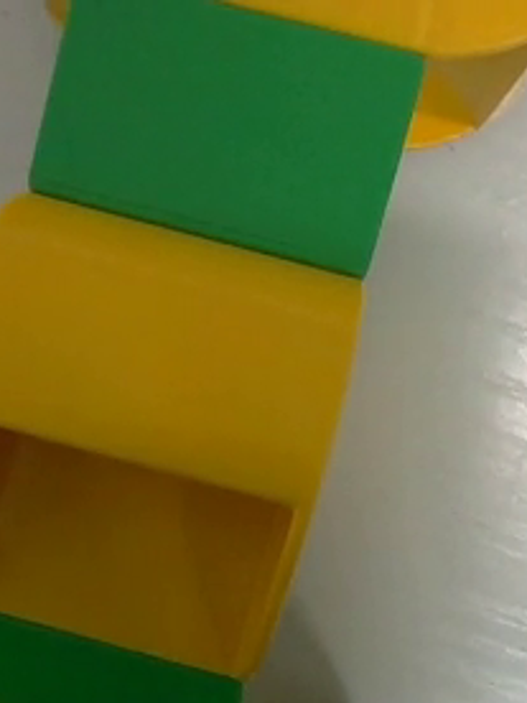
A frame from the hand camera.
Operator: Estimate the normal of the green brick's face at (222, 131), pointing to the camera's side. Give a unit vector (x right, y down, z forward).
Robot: (0.00, -0.12, -0.99)
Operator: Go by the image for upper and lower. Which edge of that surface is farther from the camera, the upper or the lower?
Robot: upper
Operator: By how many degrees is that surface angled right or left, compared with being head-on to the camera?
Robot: left by 3°
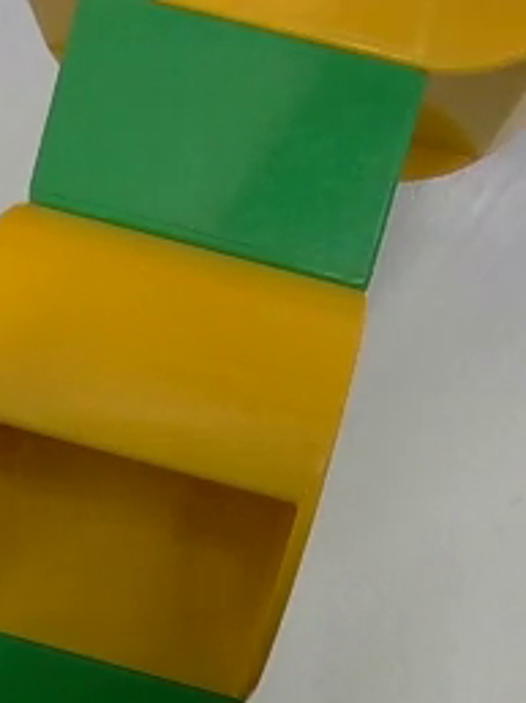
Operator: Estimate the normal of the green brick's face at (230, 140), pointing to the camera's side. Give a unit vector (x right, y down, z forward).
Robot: (0.06, -0.24, -0.97)
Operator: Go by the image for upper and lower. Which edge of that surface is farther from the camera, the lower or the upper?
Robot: upper
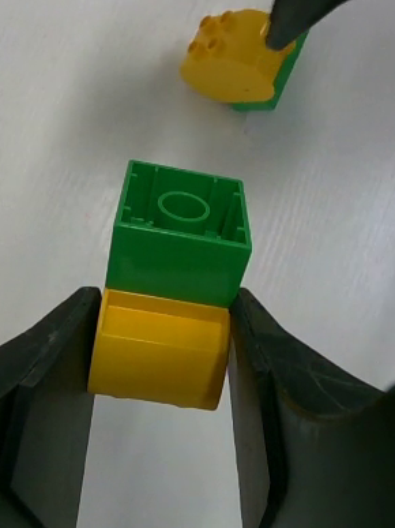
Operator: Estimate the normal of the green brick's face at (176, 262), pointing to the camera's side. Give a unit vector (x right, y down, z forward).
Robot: (-0.01, 0.62, -0.78)
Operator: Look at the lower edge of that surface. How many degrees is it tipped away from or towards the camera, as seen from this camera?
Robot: away by 39°
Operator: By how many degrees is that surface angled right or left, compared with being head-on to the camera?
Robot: left by 3°
